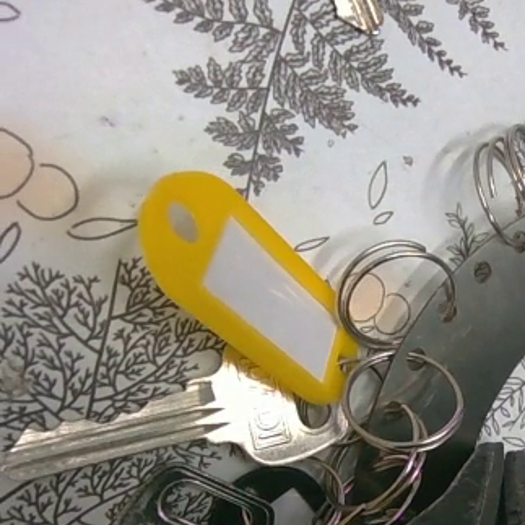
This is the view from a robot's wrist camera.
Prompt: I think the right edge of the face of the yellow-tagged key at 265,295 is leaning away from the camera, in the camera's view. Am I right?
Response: Yes

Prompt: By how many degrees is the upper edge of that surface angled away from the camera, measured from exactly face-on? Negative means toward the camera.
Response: 0

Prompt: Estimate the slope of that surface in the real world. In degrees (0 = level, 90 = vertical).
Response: 22°

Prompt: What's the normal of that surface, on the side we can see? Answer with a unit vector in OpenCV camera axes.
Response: [0.61, -0.03, -0.79]

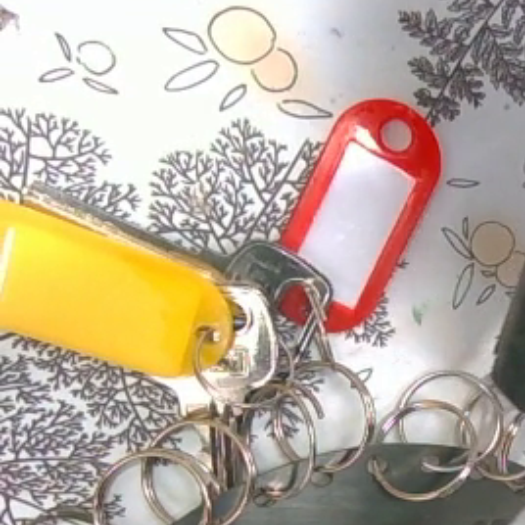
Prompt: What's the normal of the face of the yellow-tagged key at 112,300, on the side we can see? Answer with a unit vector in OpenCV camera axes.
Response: [-0.05, 0.00, -1.00]

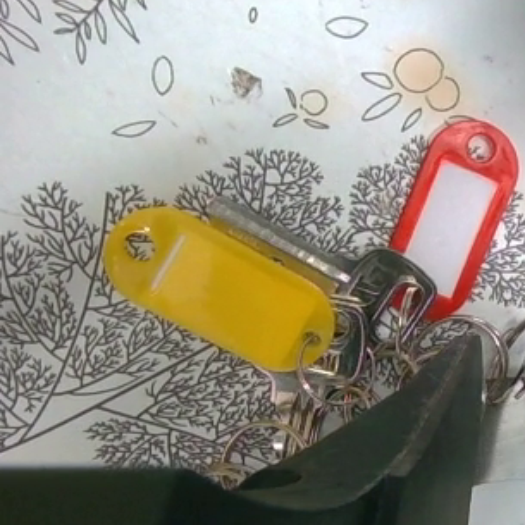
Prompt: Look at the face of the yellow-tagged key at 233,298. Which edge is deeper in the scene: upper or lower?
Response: The lower edge

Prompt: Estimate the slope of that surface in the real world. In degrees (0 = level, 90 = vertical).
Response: 6°

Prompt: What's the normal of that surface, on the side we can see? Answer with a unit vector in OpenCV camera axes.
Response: [-0.13, 0.15, -0.98]

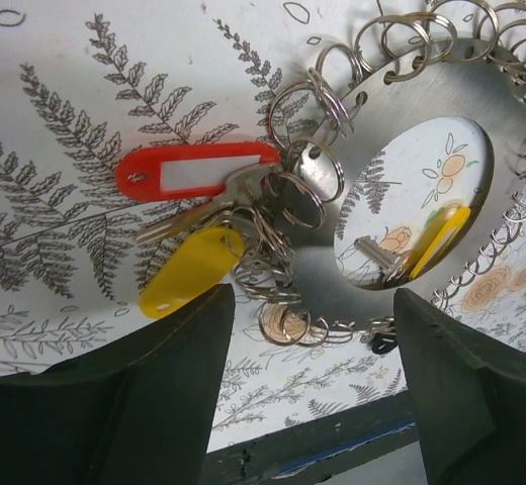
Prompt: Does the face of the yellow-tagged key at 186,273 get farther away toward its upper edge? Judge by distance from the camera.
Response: No

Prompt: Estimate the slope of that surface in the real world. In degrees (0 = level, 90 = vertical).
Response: 6°

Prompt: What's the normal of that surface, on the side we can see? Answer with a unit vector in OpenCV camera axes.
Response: [0.24, 0.62, -0.75]

